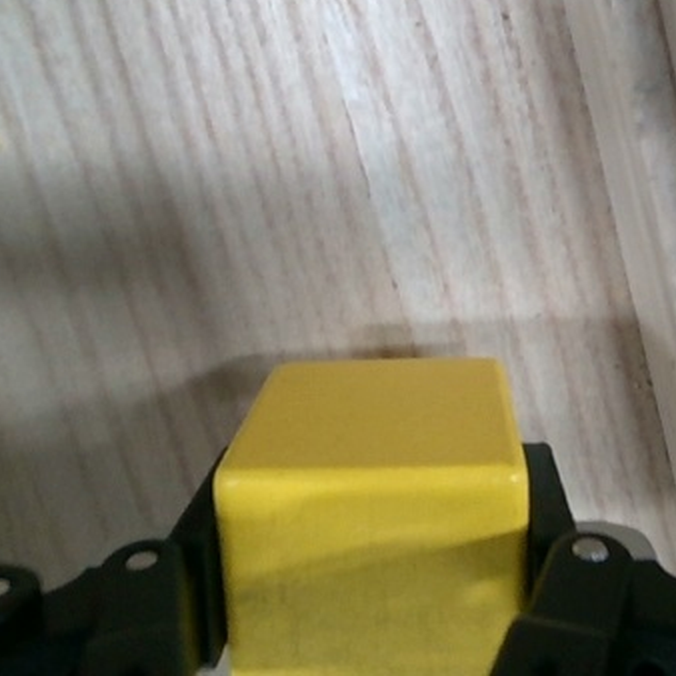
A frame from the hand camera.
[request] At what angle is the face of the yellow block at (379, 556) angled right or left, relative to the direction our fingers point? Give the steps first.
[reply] Normal (right, down, forward): (-0.13, 0.31, -0.94)
Fingers: (0.11, -0.29, 0.95)
Result: 1° left
